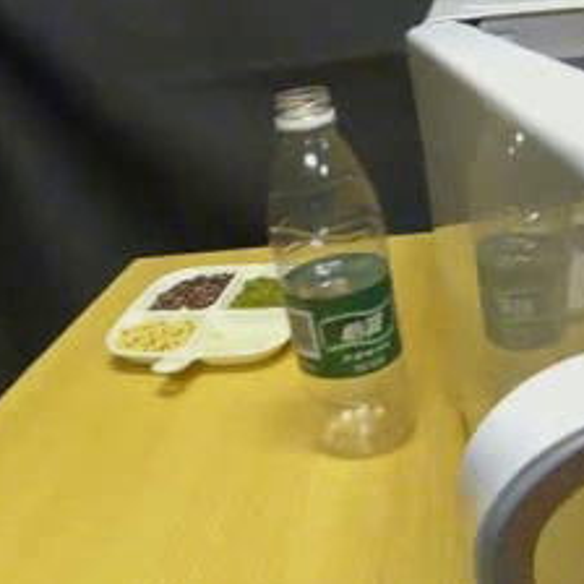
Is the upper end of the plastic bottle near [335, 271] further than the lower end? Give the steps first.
Ends: upper [298, 88]; lower [373, 454]
Axis, lower to upper (right, down, forward): [-0.19, -0.95, -0.26]
Result: no

